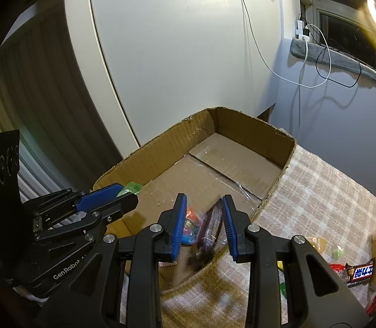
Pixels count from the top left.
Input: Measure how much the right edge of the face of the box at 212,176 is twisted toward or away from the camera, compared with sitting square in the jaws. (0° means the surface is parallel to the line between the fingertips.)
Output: 7 degrees toward the camera.
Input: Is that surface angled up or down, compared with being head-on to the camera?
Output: Up.
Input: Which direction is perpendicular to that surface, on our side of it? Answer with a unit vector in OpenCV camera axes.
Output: x=-0.18, y=-0.65, z=-0.74
